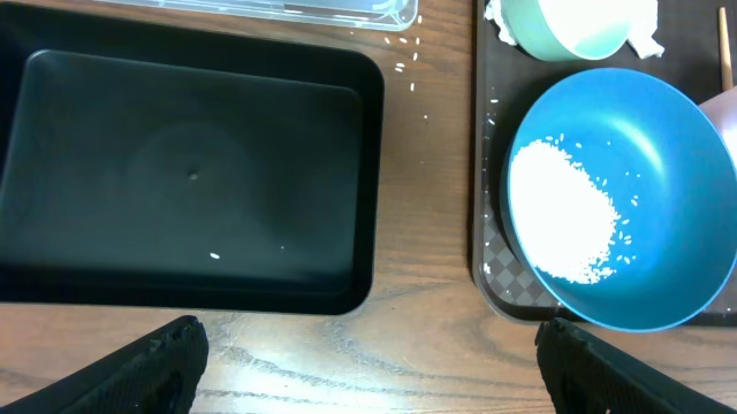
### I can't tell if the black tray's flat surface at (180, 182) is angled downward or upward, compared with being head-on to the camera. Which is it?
up

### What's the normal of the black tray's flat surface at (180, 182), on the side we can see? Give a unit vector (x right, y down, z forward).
[0.16, -0.12, -0.98]

